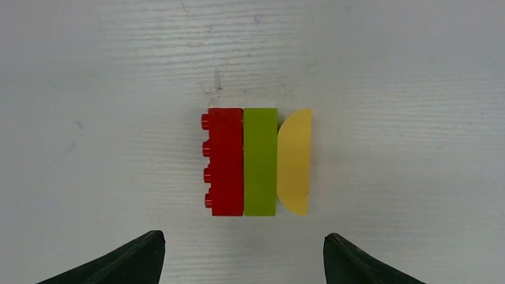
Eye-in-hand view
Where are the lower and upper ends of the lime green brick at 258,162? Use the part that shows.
261,215 and 256,108
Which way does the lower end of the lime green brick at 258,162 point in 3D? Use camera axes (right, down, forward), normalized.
(0.05, 1.00, 0.08)
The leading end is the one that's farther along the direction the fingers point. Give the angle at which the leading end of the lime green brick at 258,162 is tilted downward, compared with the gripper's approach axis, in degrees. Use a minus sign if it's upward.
-55
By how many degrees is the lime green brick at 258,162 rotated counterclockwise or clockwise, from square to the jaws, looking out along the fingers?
3° counterclockwise.
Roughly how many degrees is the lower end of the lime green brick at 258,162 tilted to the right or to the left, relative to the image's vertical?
2° to the right.
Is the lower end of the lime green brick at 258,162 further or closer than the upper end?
Further.
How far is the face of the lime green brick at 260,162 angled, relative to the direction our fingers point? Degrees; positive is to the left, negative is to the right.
0
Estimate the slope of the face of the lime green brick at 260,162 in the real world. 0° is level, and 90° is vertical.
0°.
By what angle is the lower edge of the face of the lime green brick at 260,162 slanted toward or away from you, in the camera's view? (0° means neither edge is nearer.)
8° away from me.
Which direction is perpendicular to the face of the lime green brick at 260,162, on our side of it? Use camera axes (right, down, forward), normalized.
(-0.01, 0.08, -1.00)
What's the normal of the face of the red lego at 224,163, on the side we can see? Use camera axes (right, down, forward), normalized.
(-0.06, 0.08, -0.99)
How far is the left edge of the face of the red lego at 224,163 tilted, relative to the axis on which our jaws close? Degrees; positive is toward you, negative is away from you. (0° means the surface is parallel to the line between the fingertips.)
-3
